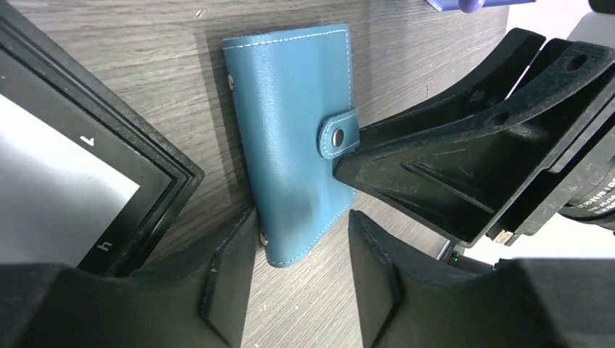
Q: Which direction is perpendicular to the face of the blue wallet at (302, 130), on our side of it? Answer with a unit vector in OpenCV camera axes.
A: [0.77, 0.21, -0.60]
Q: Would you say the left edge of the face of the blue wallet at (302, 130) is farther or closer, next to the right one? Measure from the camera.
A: Closer
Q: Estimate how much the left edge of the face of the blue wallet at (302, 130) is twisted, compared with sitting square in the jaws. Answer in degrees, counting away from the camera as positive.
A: -50
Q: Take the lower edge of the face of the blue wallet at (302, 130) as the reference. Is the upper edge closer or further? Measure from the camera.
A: Closer
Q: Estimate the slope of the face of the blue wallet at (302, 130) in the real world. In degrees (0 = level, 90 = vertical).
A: 1 degree
